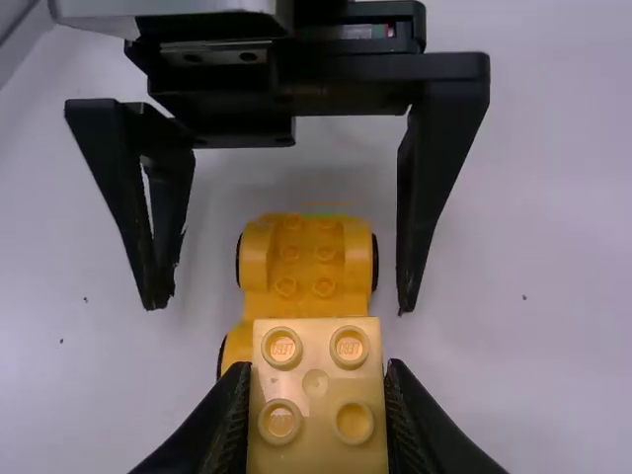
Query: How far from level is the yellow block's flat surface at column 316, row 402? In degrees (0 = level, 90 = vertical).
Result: 6°.
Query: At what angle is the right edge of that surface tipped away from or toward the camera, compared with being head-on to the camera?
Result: Away from the camera by 1°.
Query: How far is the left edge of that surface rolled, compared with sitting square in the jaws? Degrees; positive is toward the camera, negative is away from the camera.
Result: 1
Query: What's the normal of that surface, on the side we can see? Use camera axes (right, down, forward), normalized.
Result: [0.01, -0.43, -0.90]
